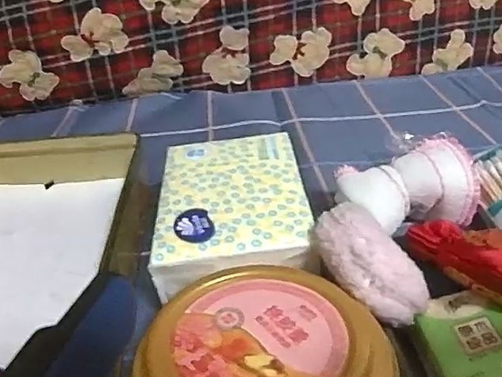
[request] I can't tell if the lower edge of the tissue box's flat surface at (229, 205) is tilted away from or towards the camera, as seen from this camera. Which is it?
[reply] Towards
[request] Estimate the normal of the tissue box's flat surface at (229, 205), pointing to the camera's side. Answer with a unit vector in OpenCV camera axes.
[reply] x=-0.10, y=-0.81, z=-0.57
